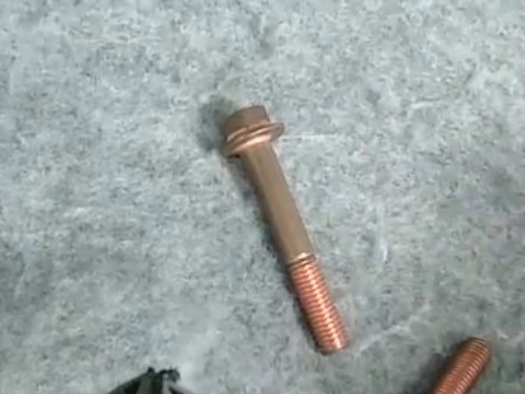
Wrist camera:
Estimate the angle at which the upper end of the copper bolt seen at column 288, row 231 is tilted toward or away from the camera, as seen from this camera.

5° away

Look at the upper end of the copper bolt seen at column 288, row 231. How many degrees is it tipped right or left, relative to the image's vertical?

22° left

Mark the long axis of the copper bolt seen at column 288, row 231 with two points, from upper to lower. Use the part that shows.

column 239, row 110 and column 337, row 351

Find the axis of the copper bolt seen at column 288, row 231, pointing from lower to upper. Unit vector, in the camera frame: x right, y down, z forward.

(-0.38, -0.91, 0.15)

